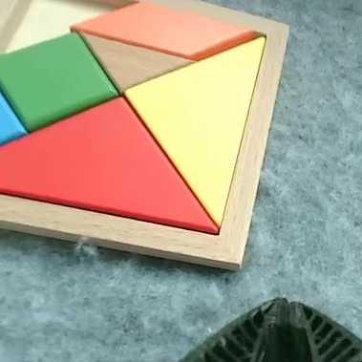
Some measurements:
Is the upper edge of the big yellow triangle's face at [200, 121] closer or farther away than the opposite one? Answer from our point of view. farther away
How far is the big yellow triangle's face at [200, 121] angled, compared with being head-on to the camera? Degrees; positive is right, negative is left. 0
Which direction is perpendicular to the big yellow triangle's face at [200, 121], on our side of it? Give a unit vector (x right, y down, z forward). x=-0.05, y=-0.46, z=-0.89
